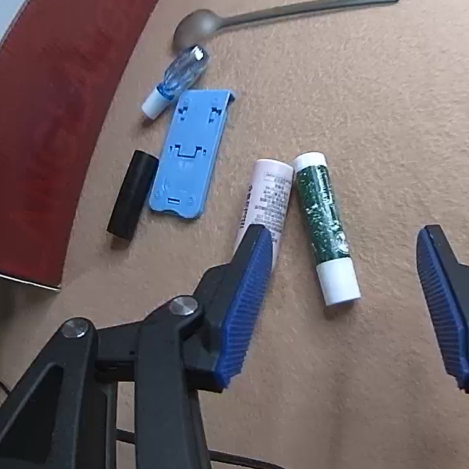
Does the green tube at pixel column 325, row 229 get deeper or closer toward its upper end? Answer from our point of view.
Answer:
deeper
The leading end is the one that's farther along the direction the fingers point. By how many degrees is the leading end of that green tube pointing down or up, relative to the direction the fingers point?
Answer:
up by 47 degrees
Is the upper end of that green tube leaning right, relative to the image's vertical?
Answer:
no
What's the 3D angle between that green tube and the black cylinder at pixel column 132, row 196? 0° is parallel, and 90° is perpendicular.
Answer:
28 degrees
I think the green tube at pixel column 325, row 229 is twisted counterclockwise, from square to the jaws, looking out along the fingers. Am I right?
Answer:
yes
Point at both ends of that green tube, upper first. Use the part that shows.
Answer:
column 305, row 153 and column 345, row 305
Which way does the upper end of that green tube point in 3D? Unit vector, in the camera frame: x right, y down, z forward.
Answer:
x=-0.15, y=-0.95, z=0.28
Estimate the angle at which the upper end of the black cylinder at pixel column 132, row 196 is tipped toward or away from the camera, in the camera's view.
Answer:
away by 4 degrees
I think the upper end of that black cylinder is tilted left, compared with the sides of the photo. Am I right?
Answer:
no
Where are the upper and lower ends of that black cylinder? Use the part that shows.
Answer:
column 147, row 153 and column 118, row 239
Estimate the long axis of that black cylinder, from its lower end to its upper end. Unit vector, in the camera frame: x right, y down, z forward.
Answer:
x=0.29, y=-0.96, z=0.07
